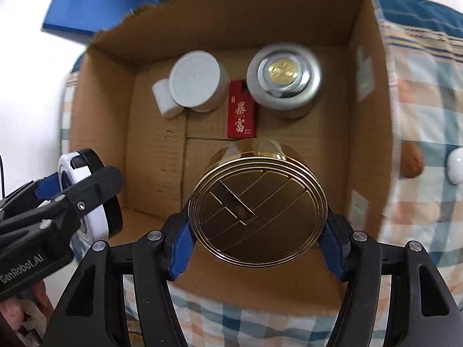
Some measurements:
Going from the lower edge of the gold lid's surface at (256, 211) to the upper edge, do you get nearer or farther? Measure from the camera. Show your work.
Normal (right, down, forward): [-0.15, 0.28, -0.95]
Result: nearer
